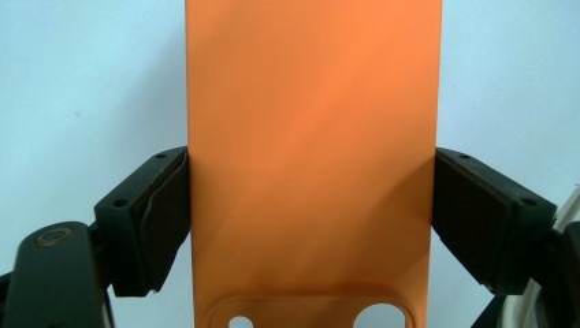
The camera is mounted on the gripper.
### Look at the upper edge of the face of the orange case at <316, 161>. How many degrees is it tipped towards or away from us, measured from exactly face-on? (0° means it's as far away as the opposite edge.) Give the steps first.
Normal (right, down, forward): x=0.03, y=0.09, z=-1.00
Result: 5 degrees towards us

